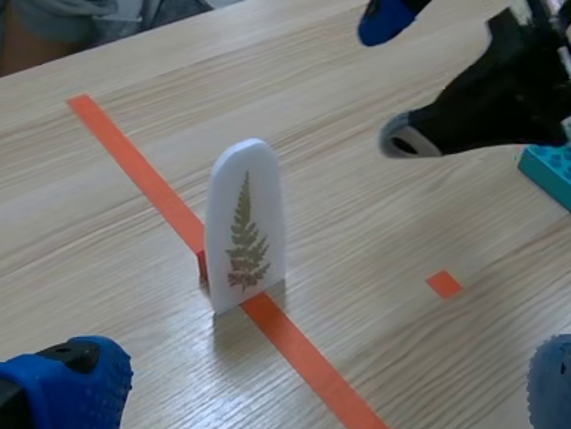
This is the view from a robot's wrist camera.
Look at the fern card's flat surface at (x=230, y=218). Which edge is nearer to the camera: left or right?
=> left
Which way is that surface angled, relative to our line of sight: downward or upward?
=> down
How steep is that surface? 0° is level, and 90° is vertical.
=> 85°
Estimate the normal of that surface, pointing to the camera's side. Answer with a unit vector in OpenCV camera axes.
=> (0.58, 0.52, -0.63)
